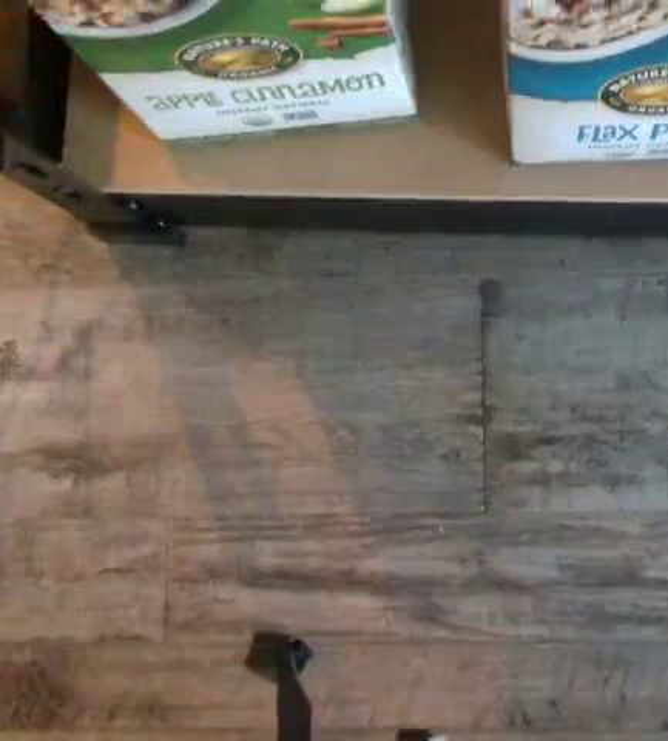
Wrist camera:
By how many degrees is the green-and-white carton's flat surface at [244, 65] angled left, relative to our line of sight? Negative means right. -4
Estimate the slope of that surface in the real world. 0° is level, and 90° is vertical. 88°
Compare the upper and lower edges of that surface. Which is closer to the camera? Upper
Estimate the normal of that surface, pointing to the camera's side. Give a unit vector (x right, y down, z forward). [0.08, 0.99, -0.15]
